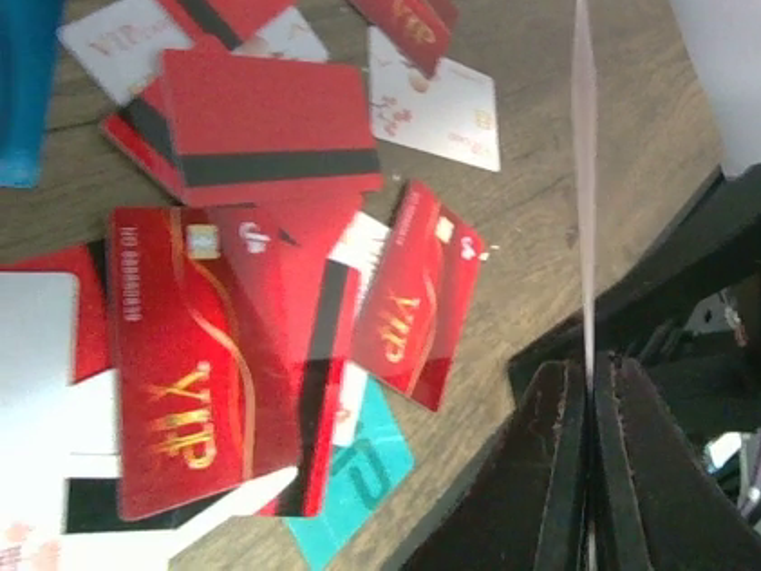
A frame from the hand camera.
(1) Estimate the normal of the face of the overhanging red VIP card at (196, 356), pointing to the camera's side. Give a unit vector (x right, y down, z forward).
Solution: [0.66, -0.15, -0.74]
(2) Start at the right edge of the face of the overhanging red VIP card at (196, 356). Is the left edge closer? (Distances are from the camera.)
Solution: yes
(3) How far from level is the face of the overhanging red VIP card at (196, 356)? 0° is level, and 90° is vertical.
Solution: 1 degree
